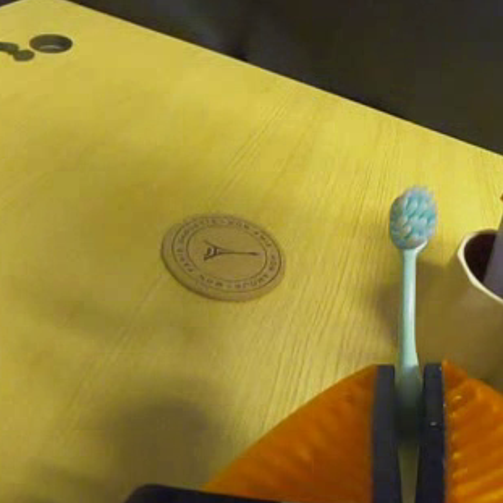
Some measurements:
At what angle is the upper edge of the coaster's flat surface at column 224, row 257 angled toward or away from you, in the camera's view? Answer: 41° away
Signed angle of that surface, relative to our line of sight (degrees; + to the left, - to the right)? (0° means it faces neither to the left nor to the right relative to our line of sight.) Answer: -13
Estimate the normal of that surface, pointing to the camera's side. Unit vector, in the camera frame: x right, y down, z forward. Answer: x=0.20, y=-0.66, z=-0.72
